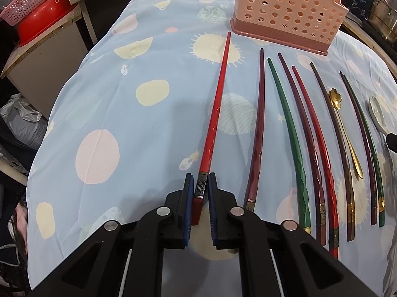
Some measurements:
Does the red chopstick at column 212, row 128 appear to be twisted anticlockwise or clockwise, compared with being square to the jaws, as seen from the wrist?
Clockwise
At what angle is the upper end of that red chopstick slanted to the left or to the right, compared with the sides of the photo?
To the right by 11°
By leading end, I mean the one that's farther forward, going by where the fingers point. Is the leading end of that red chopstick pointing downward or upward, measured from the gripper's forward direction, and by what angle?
Upward by 46°
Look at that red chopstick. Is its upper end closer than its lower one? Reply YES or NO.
NO
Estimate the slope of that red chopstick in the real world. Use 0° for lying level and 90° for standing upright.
1°
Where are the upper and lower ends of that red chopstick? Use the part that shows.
column 229, row 32 and column 192, row 225
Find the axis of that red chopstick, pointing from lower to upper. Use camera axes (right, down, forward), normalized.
x=0.20, y=-0.89, z=0.40
